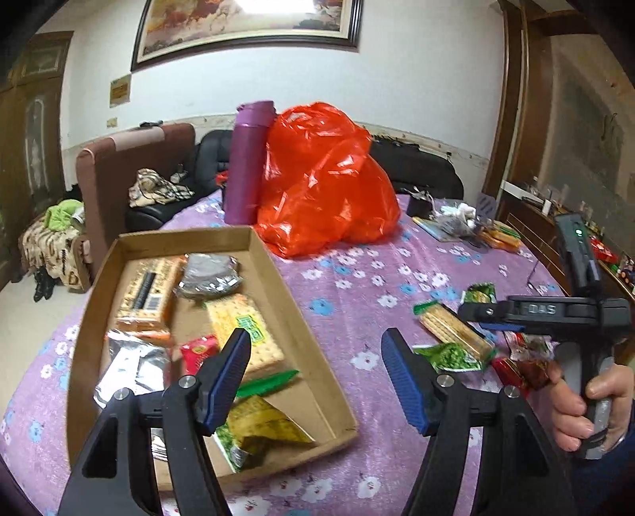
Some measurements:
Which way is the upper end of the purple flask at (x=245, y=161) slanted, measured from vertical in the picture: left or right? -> right
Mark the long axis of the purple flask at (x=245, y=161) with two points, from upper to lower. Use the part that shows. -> (x=258, y=98) and (x=237, y=225)
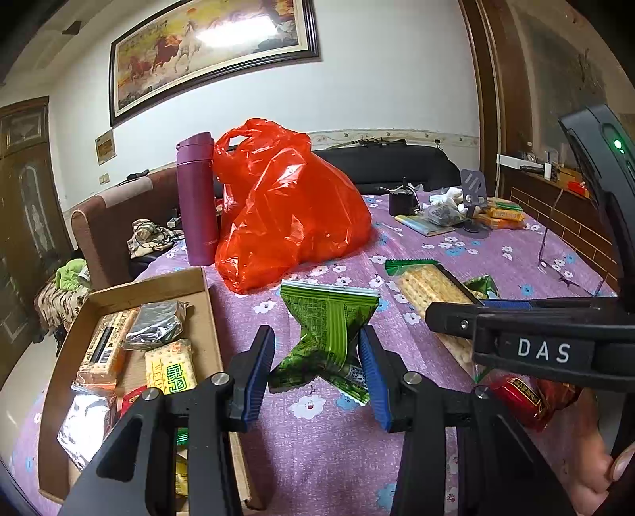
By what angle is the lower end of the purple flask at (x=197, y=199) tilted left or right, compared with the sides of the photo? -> 4° right
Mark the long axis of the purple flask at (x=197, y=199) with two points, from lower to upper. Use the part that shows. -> (x=204, y=265) and (x=196, y=133)
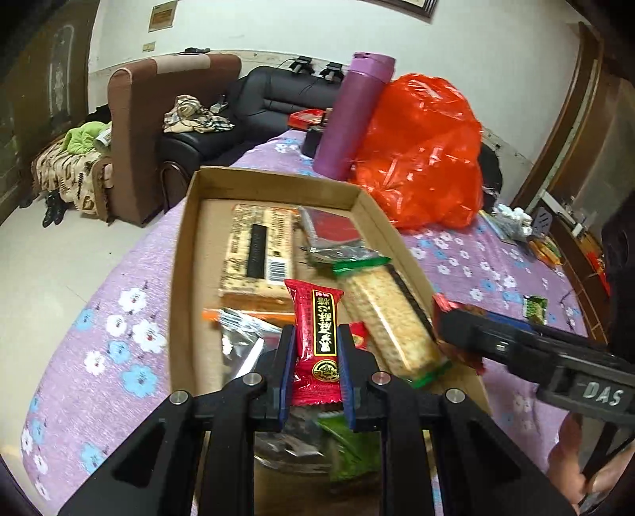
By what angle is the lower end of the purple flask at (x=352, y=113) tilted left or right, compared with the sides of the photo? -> 22° left
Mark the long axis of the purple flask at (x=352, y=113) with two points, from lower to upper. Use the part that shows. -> (x=327, y=177) and (x=378, y=52)
